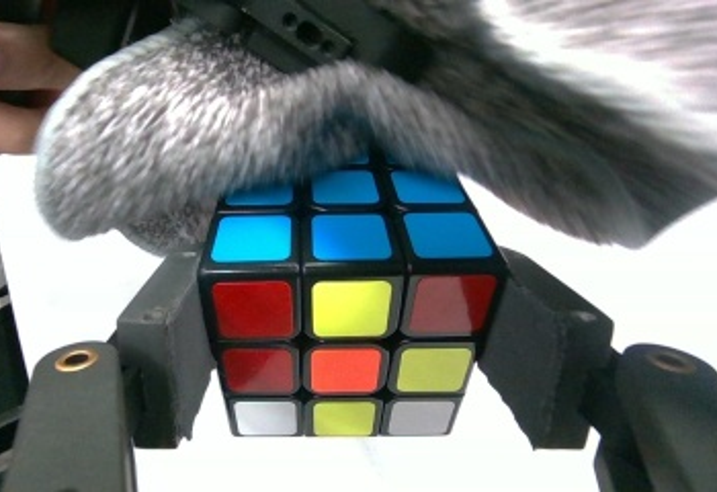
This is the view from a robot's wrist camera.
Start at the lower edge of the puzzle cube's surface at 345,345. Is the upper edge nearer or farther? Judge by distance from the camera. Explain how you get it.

Normal (right, down, forward): [0.12, 0.52, -0.85]
Result: Nearer

